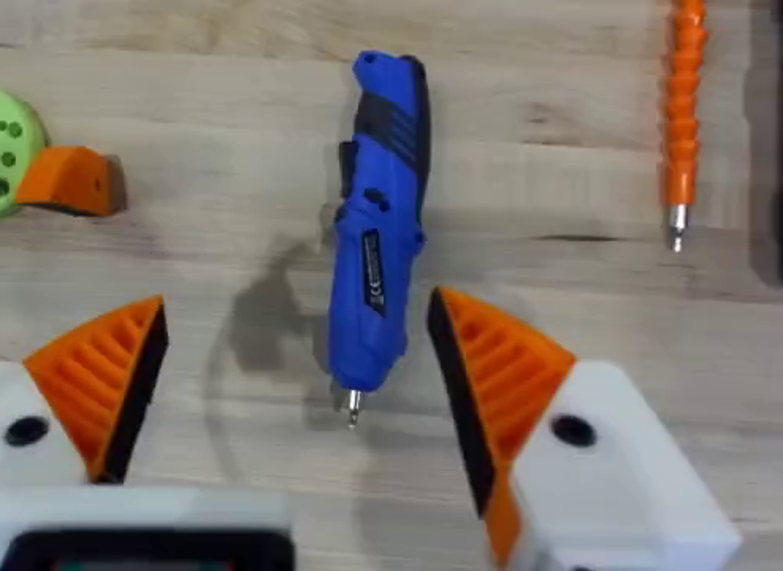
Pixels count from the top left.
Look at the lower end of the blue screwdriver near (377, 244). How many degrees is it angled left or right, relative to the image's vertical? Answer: 8° left.
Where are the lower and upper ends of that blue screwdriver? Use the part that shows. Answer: (352, 427) and (404, 53)
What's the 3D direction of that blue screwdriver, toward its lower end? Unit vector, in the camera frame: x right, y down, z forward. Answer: x=-0.14, y=0.99, z=-0.04
